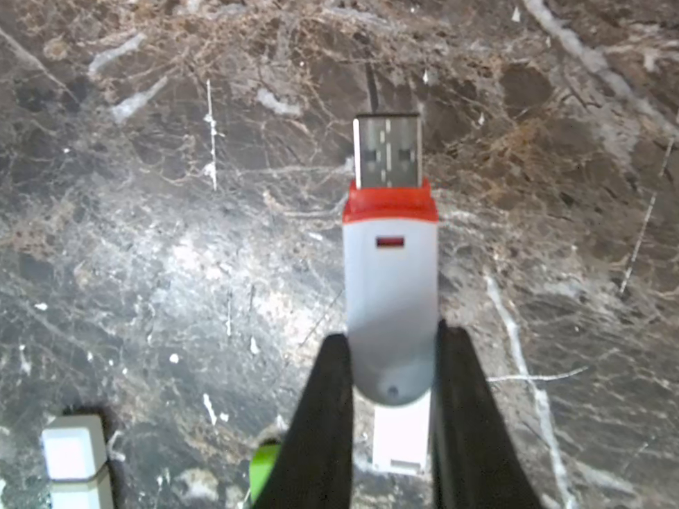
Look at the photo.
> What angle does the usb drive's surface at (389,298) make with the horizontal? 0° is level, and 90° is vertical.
9 degrees
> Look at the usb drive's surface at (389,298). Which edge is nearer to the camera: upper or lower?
upper
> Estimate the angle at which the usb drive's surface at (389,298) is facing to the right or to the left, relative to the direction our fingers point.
0 degrees
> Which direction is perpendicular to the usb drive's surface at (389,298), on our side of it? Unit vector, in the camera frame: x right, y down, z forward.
(-0.11, 0.49, -0.87)
